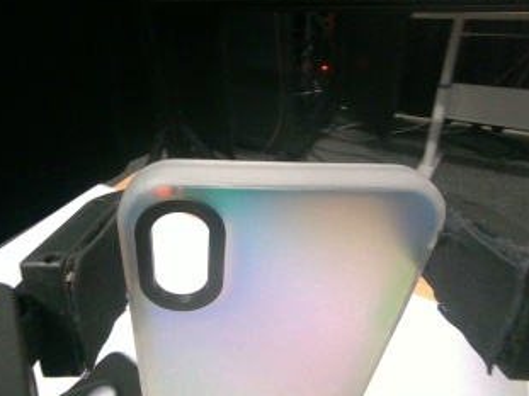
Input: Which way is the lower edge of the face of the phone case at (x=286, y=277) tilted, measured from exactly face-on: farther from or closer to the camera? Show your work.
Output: Normal (right, down, forward): [0.11, 0.51, -0.85]
Result: Farther.
